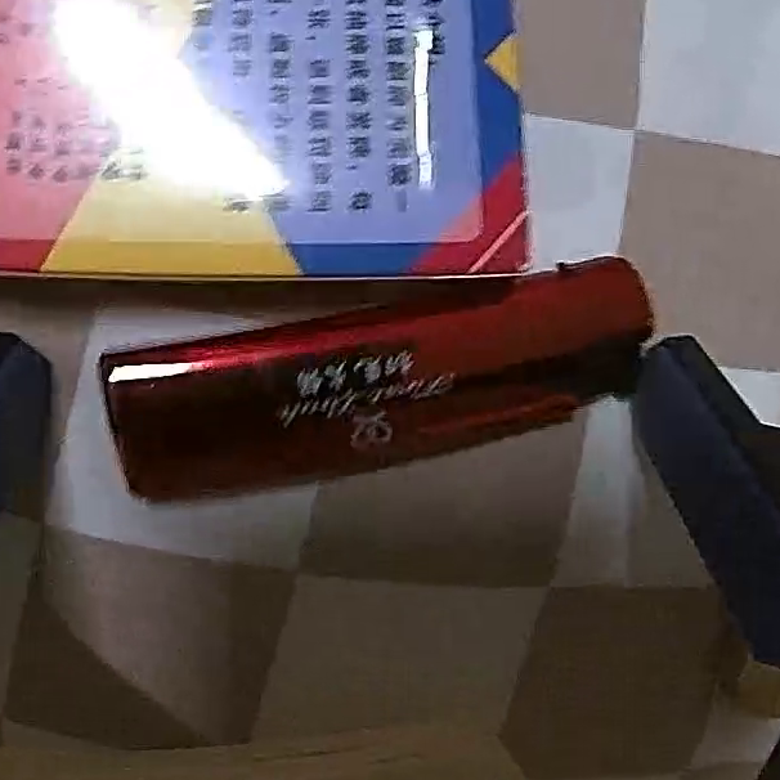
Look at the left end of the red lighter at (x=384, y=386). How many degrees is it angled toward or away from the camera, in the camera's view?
toward by 10°
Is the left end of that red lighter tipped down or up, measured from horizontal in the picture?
down
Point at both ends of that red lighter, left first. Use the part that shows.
(x=111, y=435) and (x=652, y=315)
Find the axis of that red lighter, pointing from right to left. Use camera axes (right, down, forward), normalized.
(-0.96, 0.22, -0.15)
